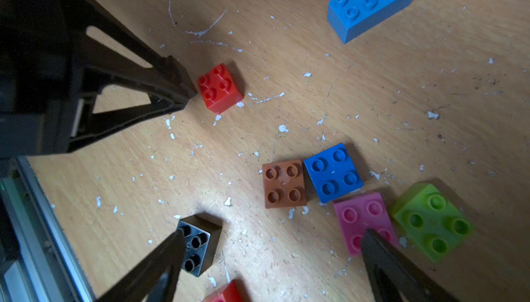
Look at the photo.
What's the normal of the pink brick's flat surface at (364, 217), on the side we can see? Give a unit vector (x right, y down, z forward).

[-0.22, -0.13, -0.97]

